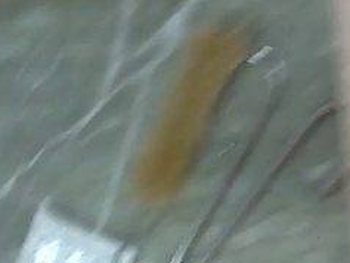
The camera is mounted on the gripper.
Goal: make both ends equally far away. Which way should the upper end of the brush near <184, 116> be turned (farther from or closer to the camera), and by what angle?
turn it 12° closer to the camera
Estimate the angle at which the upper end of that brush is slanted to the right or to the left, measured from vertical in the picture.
24° to the right
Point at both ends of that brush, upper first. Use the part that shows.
<227, 17> and <145, 204>
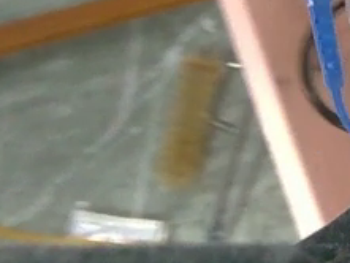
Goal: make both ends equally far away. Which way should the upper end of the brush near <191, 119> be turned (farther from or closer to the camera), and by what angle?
turn it 14° closer to the camera
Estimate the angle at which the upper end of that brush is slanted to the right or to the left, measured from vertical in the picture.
12° to the right
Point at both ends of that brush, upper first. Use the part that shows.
<205, 54> and <177, 187>
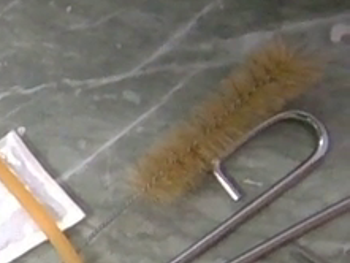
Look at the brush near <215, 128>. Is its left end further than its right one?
no
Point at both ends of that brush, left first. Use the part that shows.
<141, 196> and <300, 51>
